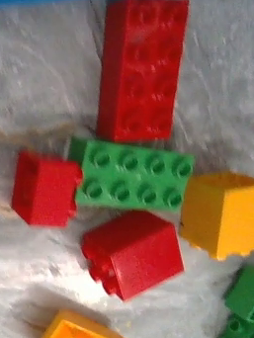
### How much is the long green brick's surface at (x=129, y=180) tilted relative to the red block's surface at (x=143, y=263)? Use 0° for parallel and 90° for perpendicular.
0 degrees

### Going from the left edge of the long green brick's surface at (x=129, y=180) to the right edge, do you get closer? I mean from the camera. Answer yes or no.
No

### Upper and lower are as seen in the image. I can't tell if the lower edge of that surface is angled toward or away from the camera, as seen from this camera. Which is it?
Away

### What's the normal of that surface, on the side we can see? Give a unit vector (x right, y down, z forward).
x=0.53, y=0.19, z=-0.83

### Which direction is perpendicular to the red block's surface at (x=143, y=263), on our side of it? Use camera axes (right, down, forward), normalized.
x=0.52, y=0.19, z=-0.83

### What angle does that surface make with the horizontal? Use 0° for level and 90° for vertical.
1 degree

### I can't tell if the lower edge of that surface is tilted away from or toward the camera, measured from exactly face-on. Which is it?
Away

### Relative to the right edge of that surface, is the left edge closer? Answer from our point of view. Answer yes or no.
Yes

